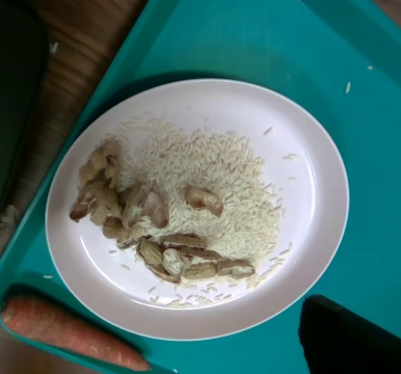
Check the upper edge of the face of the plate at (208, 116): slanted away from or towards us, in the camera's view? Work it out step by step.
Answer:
Normal (right, down, forward): x=0.19, y=0.44, z=-0.88
Result: Towards
